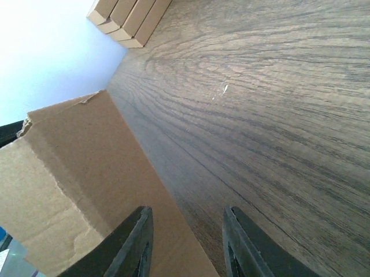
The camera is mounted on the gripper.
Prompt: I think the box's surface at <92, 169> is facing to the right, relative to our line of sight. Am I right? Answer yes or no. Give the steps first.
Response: Normal (right, down, forward): [0.73, -0.18, -0.66]
Result: Yes

